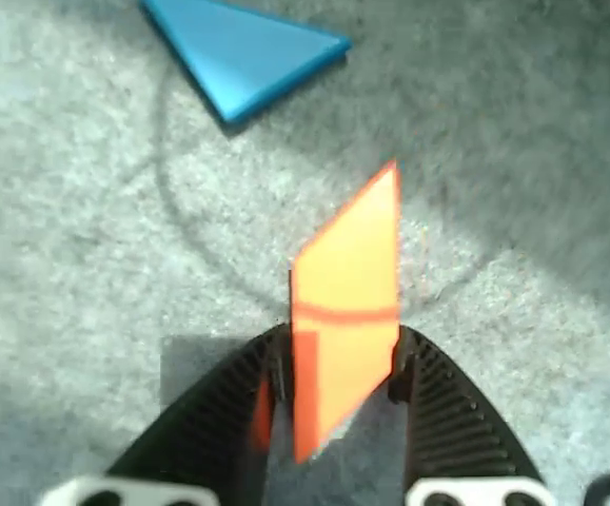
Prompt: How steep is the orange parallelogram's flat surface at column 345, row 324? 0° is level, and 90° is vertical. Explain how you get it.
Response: Normal (right, down, forward): [-0.03, 0.10, -0.99]
Up: [0.07, 0.11, -0.99]
Result: 6°

